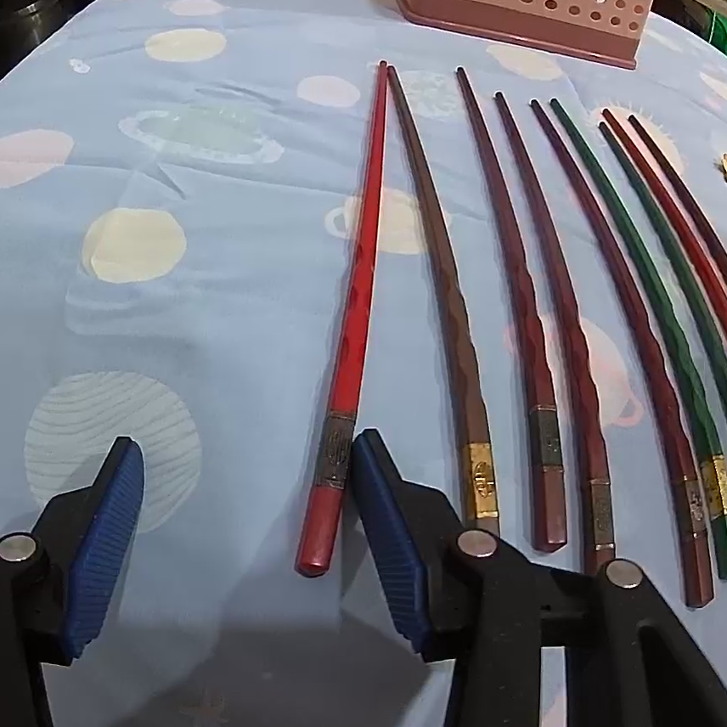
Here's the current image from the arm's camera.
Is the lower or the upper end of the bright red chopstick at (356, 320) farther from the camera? The upper end
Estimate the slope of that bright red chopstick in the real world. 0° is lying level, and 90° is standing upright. 0°
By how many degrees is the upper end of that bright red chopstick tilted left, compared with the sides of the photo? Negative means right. -8
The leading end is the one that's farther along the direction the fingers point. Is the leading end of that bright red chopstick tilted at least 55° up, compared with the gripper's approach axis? No
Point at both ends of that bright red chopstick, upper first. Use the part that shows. (383, 62) and (309, 576)
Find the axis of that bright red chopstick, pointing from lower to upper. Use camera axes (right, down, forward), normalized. [0.11, -0.84, 0.53]
